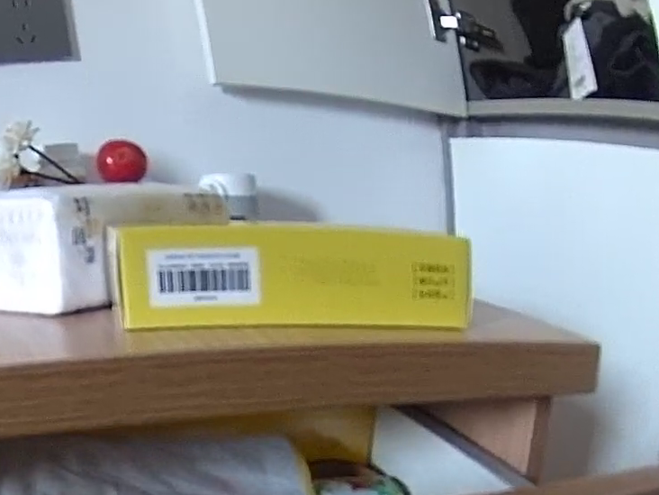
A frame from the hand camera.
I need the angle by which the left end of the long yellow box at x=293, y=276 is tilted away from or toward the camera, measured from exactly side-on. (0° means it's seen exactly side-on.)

toward the camera by 21°

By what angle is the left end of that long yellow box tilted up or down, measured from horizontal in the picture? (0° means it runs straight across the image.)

up by 1°

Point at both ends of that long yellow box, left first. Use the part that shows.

x=111, y=280 and x=471, y=285

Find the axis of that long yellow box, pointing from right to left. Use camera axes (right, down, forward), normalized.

[-0.92, 0.01, -0.38]

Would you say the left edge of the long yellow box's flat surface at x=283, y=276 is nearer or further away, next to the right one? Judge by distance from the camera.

nearer

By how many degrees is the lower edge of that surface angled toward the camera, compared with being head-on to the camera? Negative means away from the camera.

-4

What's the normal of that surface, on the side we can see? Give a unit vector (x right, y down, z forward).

[0.38, 0.02, -0.92]

